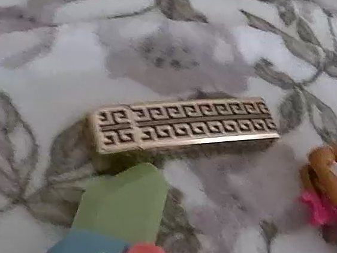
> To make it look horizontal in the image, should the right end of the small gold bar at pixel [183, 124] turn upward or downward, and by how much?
turn it 4 degrees down
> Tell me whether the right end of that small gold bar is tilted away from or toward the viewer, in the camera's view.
away
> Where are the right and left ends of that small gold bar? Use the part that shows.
[278, 120] and [89, 134]
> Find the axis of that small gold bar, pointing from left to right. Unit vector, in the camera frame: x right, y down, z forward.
x=0.93, y=-0.09, z=0.36
